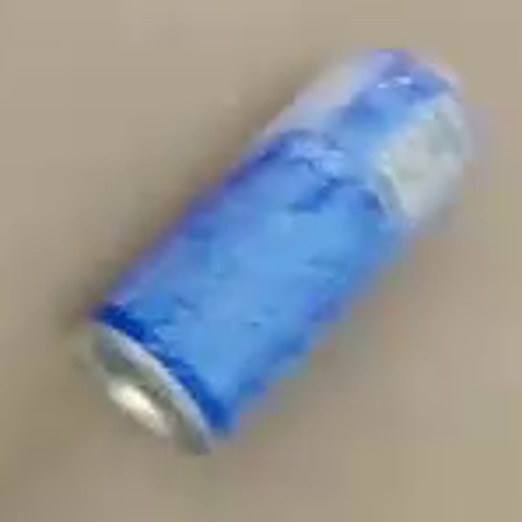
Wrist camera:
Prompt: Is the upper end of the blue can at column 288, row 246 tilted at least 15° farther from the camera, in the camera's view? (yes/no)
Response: Yes.

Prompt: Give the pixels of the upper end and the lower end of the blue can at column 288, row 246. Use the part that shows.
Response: column 445, row 74 and column 130, row 417

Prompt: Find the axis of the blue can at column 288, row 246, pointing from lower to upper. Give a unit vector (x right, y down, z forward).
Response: [0.63, -0.68, 0.39]

